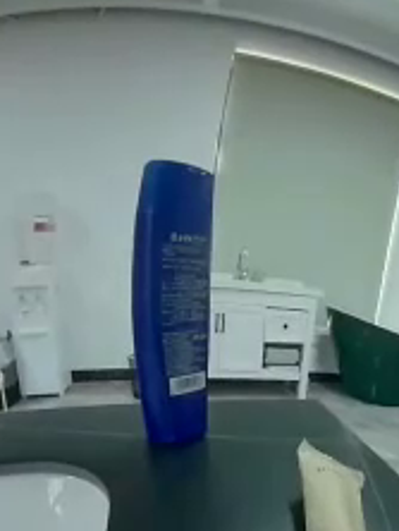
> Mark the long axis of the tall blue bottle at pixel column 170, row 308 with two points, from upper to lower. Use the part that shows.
column 177, row 162 and column 178, row 443
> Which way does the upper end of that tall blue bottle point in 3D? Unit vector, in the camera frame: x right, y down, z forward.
[0.03, -1.00, 0.03]
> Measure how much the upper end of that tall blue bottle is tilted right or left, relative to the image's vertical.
0 degrees
